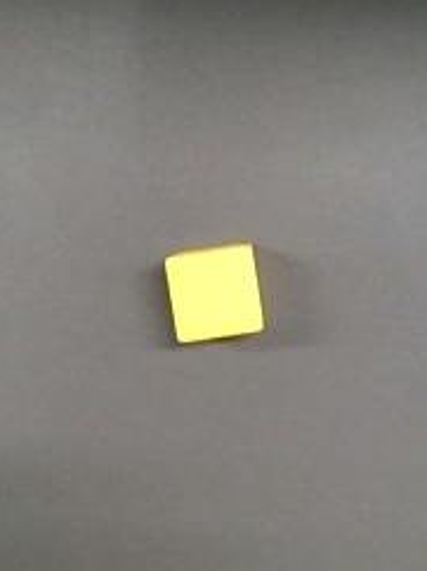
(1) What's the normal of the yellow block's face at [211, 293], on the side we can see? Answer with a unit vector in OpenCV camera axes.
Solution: (-0.02, 0.07, -1.00)
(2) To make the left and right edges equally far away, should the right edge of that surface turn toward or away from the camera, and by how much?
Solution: Turn it away from the camera by 1°.
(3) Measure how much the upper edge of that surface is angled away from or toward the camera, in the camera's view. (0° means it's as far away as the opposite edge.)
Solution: Toward by 4°.
